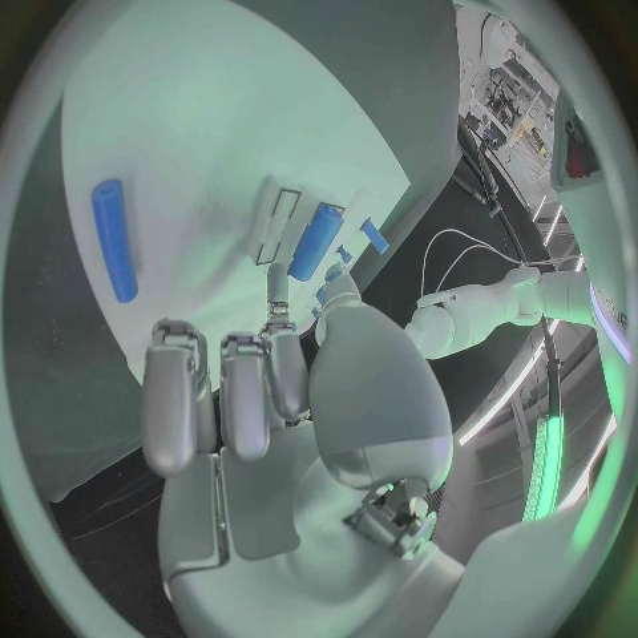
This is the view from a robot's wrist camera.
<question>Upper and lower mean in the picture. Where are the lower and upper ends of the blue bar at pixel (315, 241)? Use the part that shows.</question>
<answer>(294, 278) and (338, 204)</answer>
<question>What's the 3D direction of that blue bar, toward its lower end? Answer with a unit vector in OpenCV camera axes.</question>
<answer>(-0.56, 0.59, 0.58)</answer>
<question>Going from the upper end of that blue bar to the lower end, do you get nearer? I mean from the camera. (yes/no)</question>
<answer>No</answer>
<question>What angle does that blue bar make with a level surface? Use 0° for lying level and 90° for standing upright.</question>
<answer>2 degrees</answer>
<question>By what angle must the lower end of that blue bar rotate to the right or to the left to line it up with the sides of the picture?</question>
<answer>Turn it right by 31 degrees</answer>
